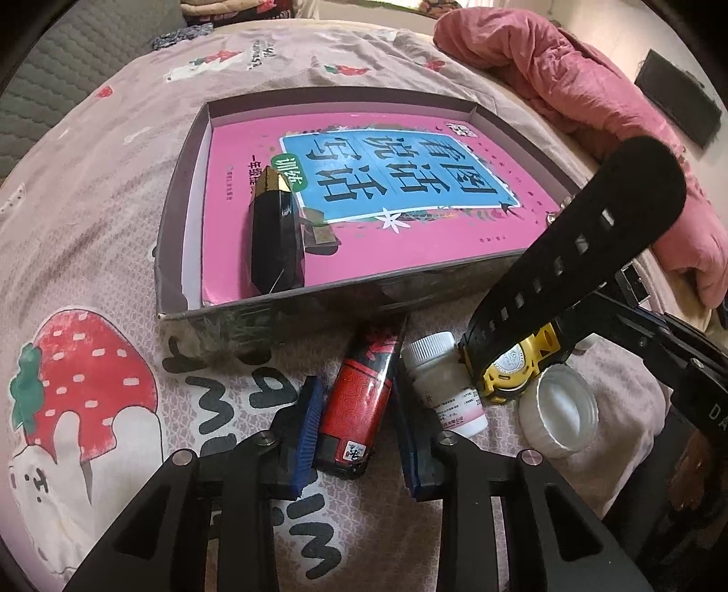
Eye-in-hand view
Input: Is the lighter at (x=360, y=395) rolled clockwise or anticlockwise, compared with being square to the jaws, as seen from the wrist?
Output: Clockwise
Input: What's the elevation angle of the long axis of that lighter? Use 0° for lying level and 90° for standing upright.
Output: 1 deg
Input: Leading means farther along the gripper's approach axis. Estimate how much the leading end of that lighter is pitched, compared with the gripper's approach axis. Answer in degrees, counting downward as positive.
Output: -44
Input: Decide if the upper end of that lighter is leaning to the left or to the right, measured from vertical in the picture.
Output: Right
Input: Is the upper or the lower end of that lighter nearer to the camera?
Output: Lower
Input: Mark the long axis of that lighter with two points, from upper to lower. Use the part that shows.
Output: (x=385, y=313) and (x=334, y=476)
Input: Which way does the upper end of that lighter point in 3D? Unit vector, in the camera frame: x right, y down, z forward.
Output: (0.28, -0.80, 0.54)
